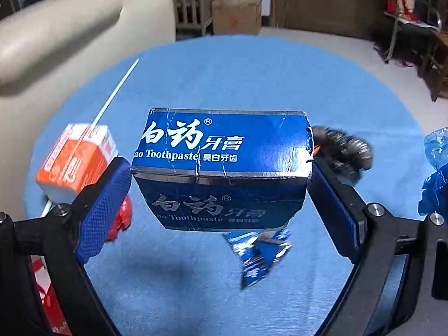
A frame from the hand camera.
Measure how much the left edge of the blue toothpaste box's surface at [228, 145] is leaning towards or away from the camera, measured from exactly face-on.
0 degrees

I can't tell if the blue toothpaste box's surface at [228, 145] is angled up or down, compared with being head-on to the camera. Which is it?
up

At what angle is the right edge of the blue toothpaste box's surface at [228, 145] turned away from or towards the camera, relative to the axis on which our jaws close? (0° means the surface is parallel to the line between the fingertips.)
towards by 3 degrees

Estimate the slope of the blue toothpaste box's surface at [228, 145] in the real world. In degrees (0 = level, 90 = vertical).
15 degrees

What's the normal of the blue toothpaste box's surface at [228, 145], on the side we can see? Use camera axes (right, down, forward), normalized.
[-0.01, -0.39, -0.92]

